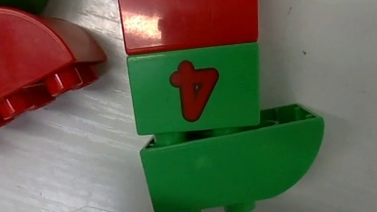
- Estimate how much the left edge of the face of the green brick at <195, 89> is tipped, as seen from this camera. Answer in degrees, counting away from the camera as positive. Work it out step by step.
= Normal (right, down, forward): (-0.07, 0.11, -0.99)
Result: 3
